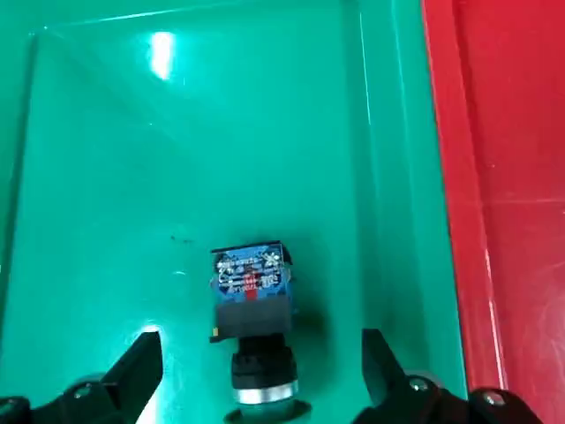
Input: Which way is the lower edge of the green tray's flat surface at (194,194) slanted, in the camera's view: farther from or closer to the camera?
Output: Closer
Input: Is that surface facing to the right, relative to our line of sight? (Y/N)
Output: N
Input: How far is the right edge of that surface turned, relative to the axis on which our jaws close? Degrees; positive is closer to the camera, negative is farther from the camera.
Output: 7
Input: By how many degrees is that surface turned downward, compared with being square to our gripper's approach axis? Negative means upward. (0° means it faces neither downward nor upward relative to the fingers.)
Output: -17
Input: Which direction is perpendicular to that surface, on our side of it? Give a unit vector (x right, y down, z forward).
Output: (-0.13, -0.18, -0.97)
